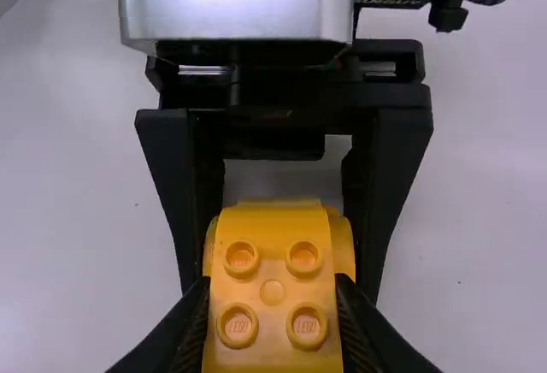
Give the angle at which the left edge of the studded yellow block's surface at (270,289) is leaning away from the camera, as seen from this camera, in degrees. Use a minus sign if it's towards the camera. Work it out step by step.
Normal (right, down, forward): x=-0.01, y=-0.52, z=-0.85
Result: 1

